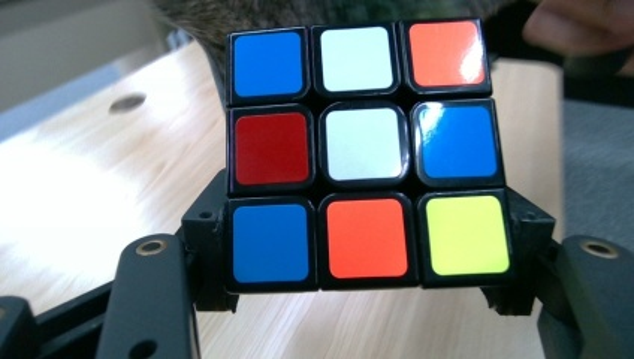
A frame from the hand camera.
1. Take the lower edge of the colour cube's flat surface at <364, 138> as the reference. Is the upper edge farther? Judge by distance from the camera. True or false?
True.
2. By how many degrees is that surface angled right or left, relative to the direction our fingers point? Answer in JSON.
{"direction": "left", "degrees": 5}
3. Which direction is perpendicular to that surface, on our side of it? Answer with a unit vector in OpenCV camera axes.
[-0.07, -0.14, -0.99]
